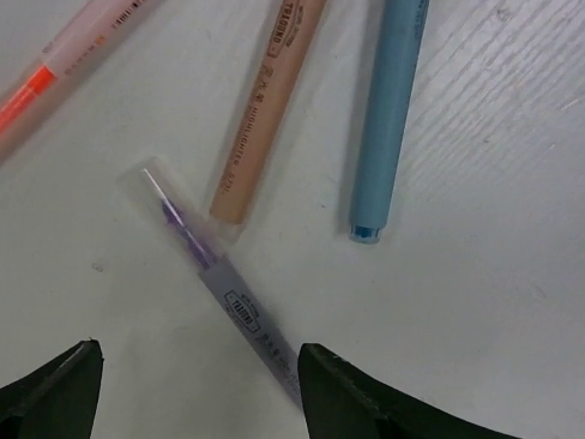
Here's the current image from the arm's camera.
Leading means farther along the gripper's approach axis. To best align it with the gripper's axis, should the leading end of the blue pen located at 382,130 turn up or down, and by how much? turn it 63° down
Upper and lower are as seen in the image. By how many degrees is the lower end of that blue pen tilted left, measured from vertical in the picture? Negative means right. 10
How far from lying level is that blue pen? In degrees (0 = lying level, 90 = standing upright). 2°
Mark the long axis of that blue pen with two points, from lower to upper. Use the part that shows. 363,243 and 405,0
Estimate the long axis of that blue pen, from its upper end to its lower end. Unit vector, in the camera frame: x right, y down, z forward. x=-0.10, y=0.97, z=0.24
